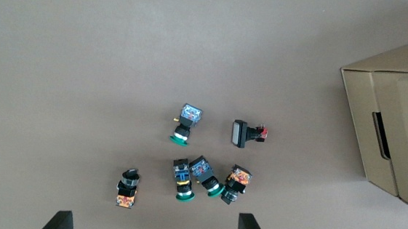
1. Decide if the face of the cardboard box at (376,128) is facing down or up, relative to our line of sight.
Down
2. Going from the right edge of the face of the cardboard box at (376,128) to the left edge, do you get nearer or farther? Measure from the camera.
Farther
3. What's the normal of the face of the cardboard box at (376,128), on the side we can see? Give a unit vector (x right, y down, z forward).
(-0.95, 0.30, 0.01)
